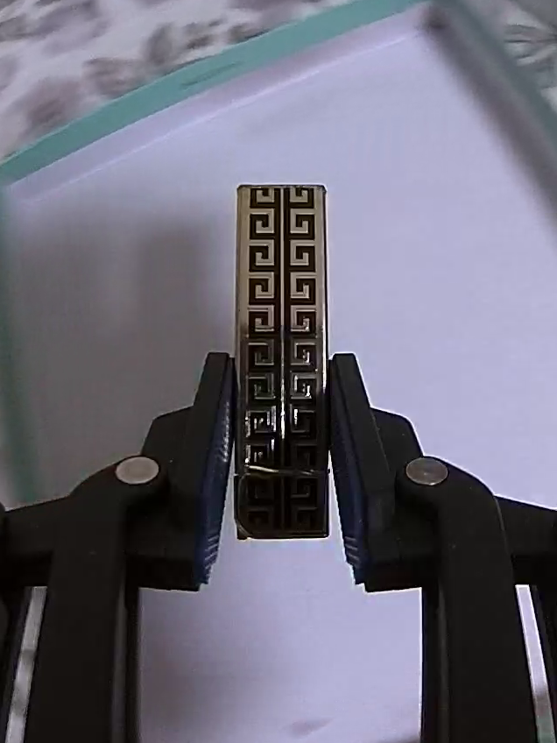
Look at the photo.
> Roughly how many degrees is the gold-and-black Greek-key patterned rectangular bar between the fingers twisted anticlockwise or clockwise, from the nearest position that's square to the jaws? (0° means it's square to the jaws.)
1 degree anticlockwise
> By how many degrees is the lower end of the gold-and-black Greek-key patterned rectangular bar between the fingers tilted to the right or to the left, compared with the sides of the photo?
1 degree to the right
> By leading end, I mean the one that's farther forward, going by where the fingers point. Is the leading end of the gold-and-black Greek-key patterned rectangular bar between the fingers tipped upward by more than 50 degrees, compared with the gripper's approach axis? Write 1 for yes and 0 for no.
1
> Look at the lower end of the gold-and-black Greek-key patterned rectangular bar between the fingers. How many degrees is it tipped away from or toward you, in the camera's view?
1 degree away from me
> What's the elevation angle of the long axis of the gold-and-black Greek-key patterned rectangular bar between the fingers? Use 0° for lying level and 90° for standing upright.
13 degrees
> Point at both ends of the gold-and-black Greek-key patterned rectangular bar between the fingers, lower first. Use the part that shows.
[284, 538] and [277, 185]
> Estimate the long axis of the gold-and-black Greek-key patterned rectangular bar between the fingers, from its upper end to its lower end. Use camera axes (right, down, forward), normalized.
x=0.02, y=1.00, z=0.03
